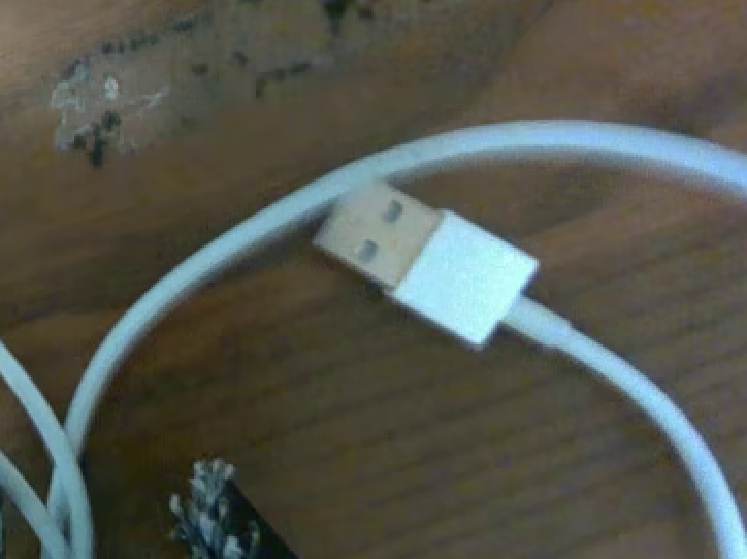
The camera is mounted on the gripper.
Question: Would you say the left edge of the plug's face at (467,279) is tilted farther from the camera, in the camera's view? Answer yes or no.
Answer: No.

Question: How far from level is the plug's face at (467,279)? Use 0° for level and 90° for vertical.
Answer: 2 degrees.

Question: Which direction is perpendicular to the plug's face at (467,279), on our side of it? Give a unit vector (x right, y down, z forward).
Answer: x=0.25, y=-0.03, z=-0.97

